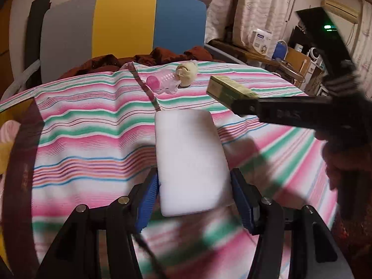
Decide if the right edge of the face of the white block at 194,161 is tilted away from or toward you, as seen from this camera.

away from me

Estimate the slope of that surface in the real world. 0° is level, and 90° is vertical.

11°

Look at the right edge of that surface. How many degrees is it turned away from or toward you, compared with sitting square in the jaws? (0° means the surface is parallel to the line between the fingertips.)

7° away from me

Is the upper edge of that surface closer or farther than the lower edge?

farther

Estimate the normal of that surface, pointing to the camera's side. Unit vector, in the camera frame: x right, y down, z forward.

[0.10, -0.60, -0.80]

